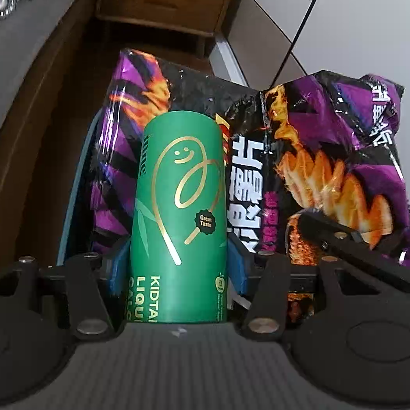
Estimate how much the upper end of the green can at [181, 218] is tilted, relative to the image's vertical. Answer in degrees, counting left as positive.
-2
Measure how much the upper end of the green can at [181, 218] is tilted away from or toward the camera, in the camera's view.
away by 22°
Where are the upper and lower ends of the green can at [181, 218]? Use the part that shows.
[185, 111] and [177, 324]
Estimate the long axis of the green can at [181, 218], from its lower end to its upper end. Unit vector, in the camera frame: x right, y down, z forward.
(0.00, -0.93, 0.36)
